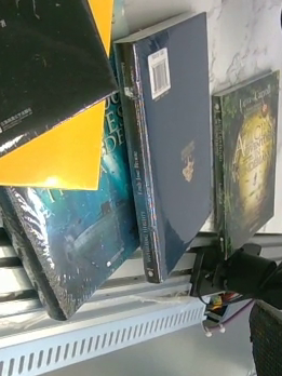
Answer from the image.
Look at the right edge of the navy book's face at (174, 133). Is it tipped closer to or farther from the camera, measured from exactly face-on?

farther

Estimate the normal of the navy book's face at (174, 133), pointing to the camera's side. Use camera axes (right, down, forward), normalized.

[0.88, 0.10, -0.46]

